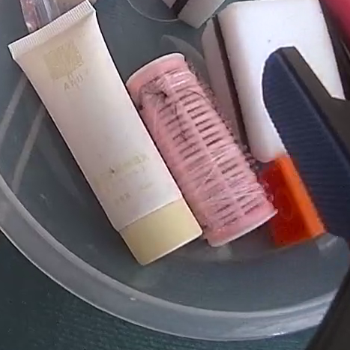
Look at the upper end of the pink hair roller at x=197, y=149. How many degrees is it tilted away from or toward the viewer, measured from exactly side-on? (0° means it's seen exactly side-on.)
7° away from the viewer
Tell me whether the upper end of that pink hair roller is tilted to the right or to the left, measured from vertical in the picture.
to the left
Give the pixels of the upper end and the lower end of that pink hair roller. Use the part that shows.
x=149, y=62 and x=245, y=235
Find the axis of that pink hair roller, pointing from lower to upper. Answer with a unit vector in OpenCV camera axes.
x=-0.46, y=-0.88, z=0.08
